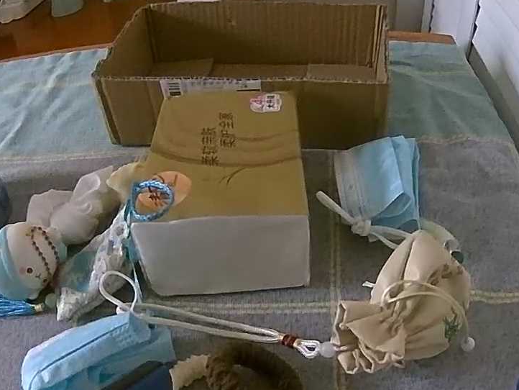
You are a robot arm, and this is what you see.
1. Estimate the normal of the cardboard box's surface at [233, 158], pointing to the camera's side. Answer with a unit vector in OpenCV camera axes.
[-0.05, -0.75, -0.66]
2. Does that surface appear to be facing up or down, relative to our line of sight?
up
